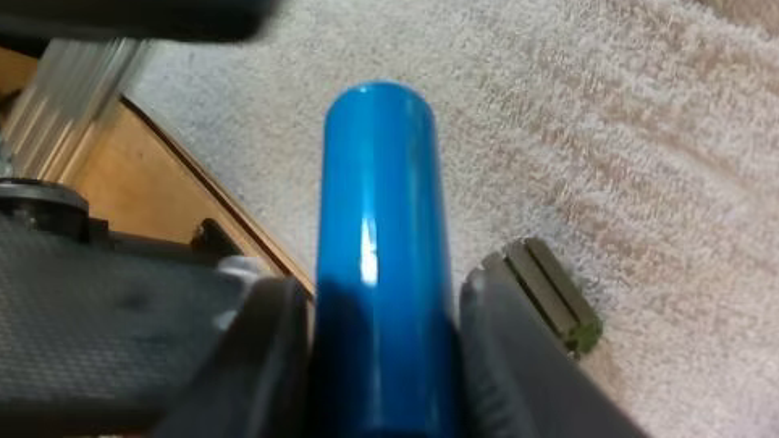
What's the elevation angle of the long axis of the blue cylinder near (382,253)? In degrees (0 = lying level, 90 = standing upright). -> 26°
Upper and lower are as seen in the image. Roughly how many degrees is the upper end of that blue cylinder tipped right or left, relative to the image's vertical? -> 2° left
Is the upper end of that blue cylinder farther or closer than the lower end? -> farther
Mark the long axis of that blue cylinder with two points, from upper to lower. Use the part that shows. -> (377,83) and (388,437)
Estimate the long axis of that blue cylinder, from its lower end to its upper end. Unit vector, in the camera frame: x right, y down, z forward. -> (-0.02, -0.70, 0.72)
